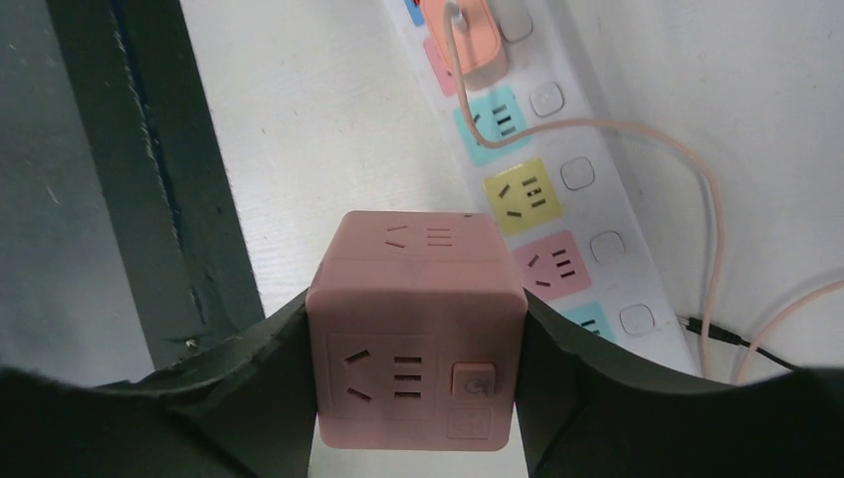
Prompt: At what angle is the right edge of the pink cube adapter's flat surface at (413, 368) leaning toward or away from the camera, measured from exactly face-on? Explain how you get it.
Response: Normal (right, down, forward): (-0.02, 0.39, -0.92)
Result: 3° toward

